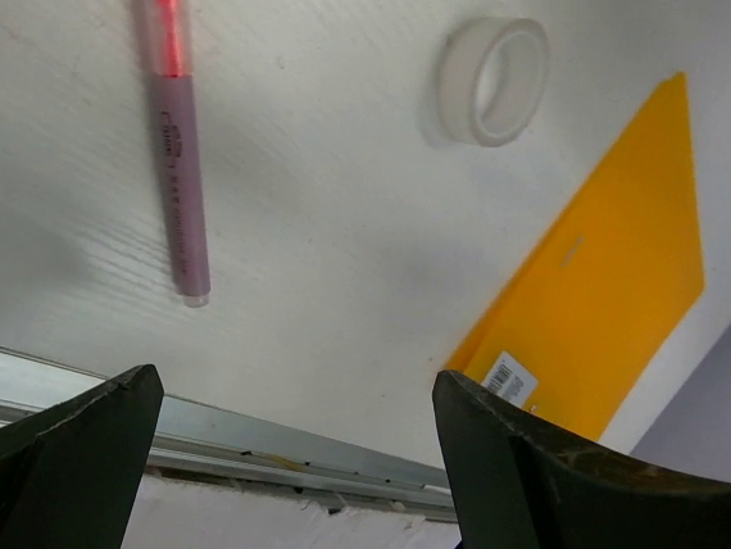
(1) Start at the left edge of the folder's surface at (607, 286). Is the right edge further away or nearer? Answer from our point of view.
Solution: further away
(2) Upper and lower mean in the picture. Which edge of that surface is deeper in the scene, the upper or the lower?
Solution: lower
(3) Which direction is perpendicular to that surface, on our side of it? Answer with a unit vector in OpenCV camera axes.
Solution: x=0.62, y=0.38, z=-0.69
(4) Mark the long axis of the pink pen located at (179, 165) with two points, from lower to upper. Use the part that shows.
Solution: (194, 306) and (162, 0)
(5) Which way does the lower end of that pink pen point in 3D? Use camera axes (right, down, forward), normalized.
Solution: x=-0.08, y=0.89, z=0.44
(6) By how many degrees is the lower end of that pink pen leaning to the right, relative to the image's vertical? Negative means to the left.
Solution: 6
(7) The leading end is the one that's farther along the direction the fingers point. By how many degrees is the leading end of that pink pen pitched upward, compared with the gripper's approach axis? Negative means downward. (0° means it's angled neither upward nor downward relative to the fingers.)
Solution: 70
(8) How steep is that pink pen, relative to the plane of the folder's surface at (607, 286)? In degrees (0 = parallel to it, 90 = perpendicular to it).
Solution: 1°
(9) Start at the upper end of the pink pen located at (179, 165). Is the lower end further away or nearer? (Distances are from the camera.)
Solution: further away
